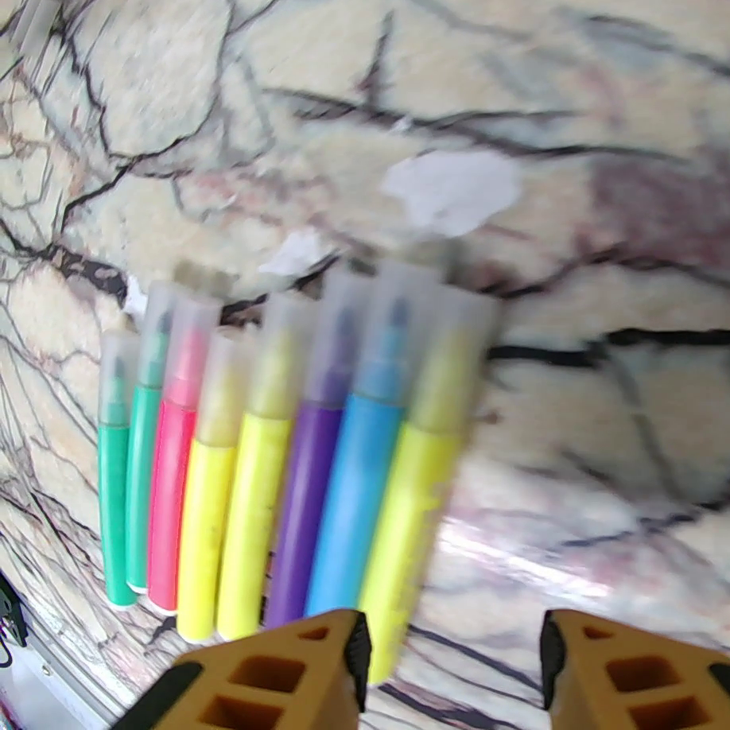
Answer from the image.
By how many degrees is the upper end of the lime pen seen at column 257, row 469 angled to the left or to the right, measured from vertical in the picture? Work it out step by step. Ends: upper column 294, row 293; lower column 236, row 642
Result: 9° right.
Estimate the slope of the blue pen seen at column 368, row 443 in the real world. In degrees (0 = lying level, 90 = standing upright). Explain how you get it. Ends: upper column 419, row 264; lower column 324, row 619
Axis, lower to upper (right, down, forward): x=0.26, y=-0.95, z=-0.20
Up: x=-0.43, y=0.13, z=-0.89
Result: 4°.
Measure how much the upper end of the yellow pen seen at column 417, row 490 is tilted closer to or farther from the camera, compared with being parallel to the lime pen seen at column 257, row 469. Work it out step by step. Ends: upper column 468, row 291; lower column 368, row 682
Axis, lower to upper (right, down, forward): x=0.22, y=-0.96, z=-0.20
Other ends: upper column 294, row 293; lower column 236, row 642
Other axis, lower to upper: x=0.25, y=-0.94, z=-0.22
Result: 1° farther.
